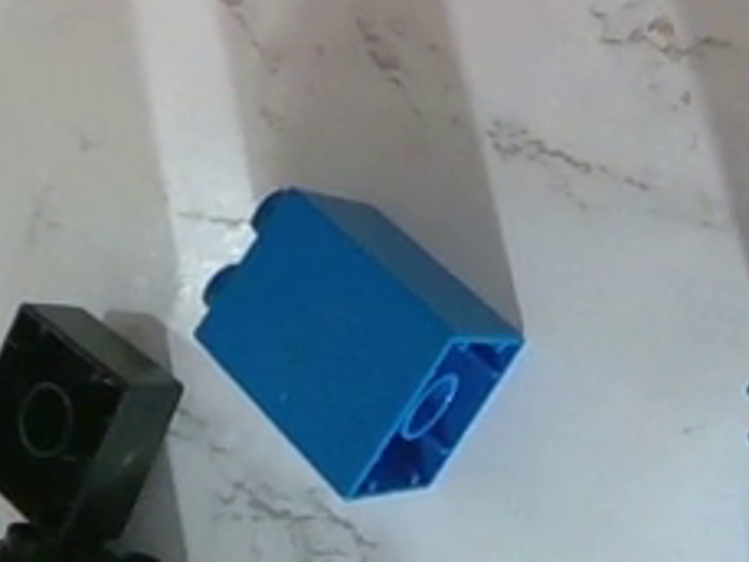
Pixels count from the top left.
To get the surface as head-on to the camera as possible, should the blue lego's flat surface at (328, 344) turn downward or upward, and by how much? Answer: turn it 1° downward
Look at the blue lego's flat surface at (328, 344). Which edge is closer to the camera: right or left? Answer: the right edge
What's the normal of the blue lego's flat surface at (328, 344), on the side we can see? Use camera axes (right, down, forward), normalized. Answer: x=-0.44, y=-0.06, z=-0.90
